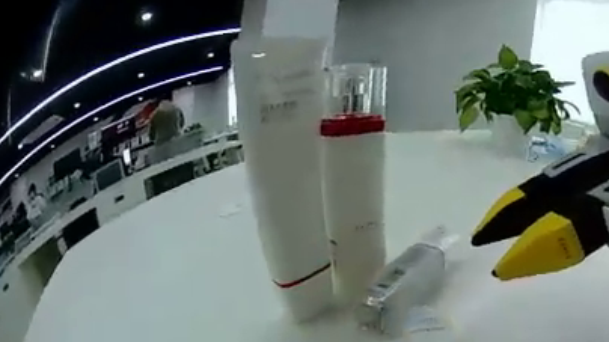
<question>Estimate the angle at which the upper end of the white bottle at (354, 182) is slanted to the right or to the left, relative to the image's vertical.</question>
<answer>left by 1°</answer>
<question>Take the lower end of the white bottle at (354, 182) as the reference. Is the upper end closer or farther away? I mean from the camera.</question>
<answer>closer</answer>
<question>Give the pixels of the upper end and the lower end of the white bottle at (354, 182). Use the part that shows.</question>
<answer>(357, 64) and (361, 301)</answer>
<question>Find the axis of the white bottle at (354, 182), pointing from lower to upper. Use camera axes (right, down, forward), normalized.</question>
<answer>[-0.10, -0.99, -0.12]</answer>
